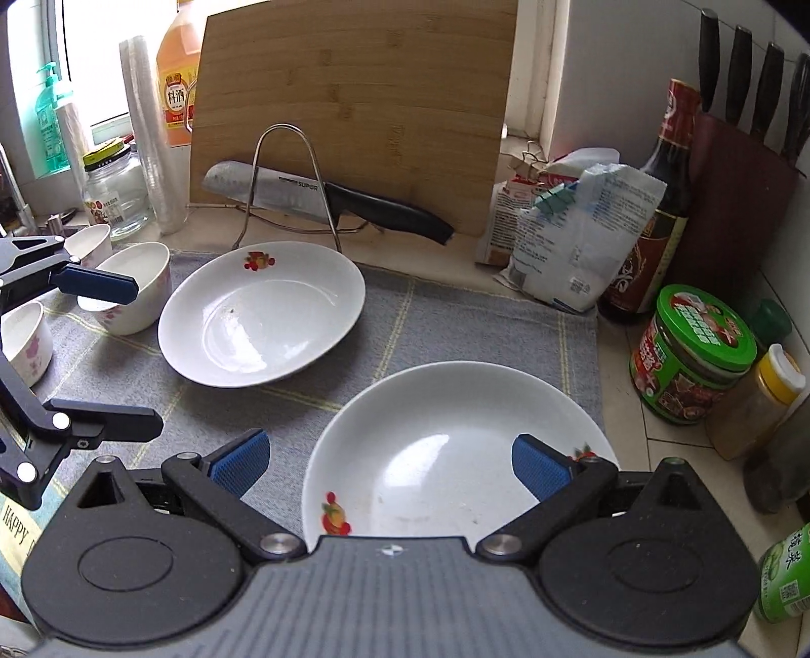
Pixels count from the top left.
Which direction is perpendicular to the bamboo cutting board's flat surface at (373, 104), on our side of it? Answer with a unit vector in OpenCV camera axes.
(-0.23, 0.39, -0.89)

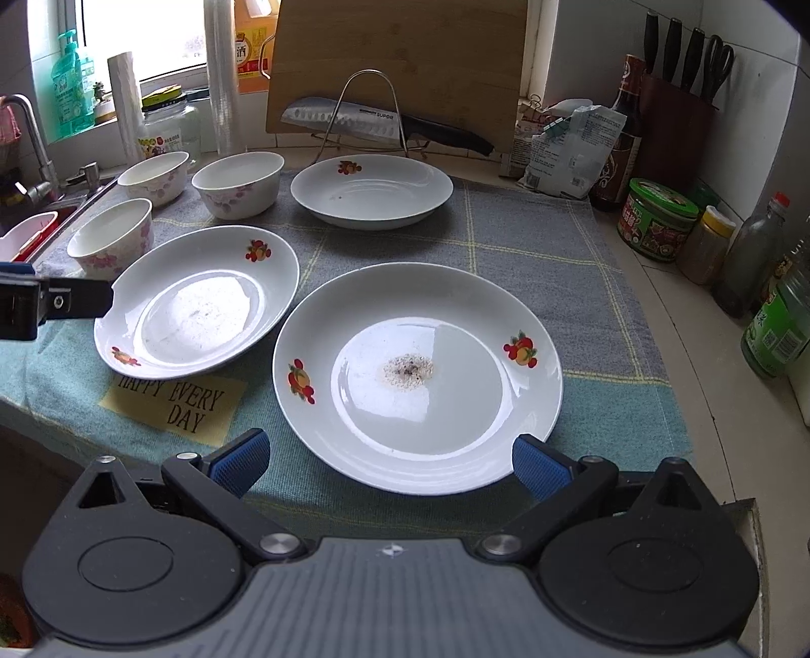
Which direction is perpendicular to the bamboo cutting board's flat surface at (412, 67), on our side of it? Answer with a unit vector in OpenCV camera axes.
(-0.09, 0.43, -0.90)

